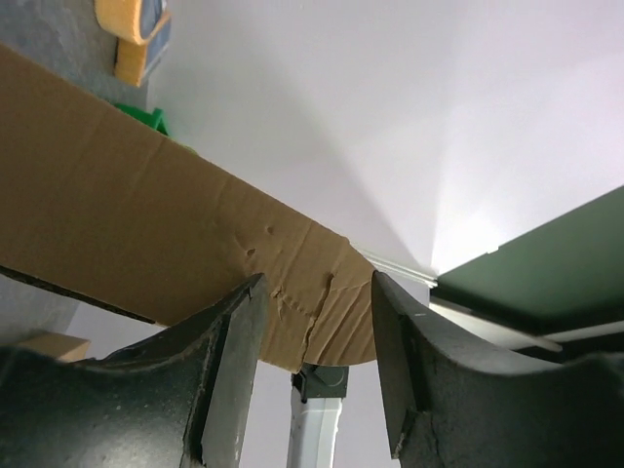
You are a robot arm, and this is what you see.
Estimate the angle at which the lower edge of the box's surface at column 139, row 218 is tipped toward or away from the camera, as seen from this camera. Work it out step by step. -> Normal (right, down, forward): [0.40, 0.09, -0.91]
Result: away from the camera by 3°
